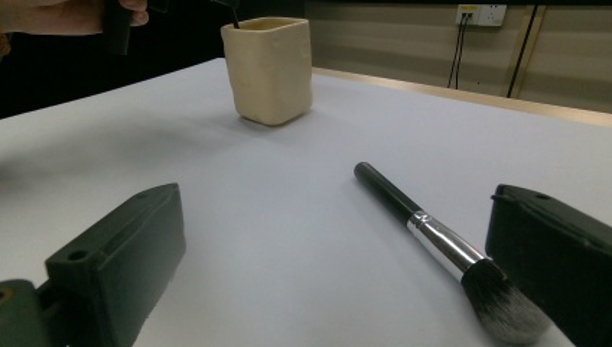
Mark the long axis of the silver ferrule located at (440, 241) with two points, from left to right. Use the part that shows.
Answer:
(411, 216) and (472, 269)
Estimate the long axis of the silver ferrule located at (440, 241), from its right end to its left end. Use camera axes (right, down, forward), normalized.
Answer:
(-0.37, -0.45, 0.82)
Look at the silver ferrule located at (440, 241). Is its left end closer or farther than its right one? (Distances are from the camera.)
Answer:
Farther
